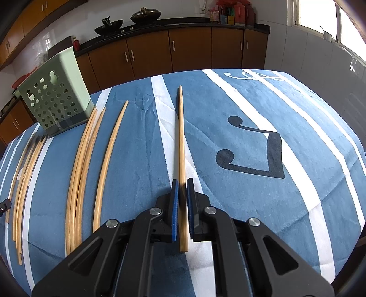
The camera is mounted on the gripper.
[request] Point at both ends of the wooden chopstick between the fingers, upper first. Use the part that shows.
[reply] (180, 85) and (183, 252)
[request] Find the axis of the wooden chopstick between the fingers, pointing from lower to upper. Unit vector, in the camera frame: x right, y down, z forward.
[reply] x=-0.02, y=-0.76, z=0.64
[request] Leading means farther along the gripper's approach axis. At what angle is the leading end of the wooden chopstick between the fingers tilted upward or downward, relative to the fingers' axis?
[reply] Up by 35°.
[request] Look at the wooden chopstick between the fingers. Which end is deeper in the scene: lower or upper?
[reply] Upper.
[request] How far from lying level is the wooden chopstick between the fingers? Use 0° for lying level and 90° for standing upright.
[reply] 0°.
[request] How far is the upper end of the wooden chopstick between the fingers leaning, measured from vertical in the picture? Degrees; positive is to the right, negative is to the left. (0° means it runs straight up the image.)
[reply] -1
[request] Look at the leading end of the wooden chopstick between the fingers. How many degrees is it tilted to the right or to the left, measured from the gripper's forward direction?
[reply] Left by 1°.
